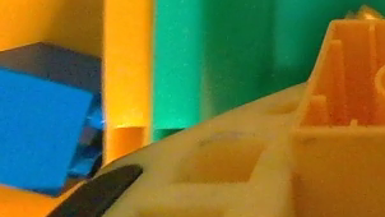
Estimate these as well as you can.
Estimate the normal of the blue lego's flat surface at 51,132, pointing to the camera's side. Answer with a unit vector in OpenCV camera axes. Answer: (-0.33, 0.24, -0.91)
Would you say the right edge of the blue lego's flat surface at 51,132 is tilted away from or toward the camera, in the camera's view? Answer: Toward.
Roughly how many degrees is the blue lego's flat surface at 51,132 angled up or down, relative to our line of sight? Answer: Down by 17°.
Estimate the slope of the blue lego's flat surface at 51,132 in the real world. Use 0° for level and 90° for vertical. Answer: 1°.
